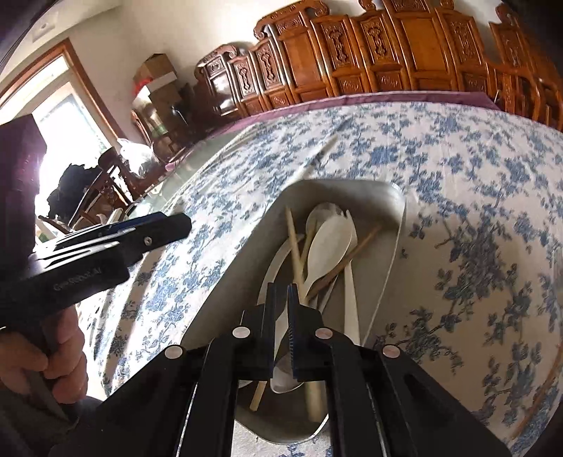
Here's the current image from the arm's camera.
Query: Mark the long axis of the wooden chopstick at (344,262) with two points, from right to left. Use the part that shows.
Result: (380,225) and (305,298)
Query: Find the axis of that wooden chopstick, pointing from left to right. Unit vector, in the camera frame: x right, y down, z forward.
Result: x=0.76, y=-0.59, z=0.29
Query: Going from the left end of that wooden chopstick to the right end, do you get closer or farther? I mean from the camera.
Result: Farther.
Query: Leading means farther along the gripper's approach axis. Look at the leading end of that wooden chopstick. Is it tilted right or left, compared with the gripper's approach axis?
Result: Right.
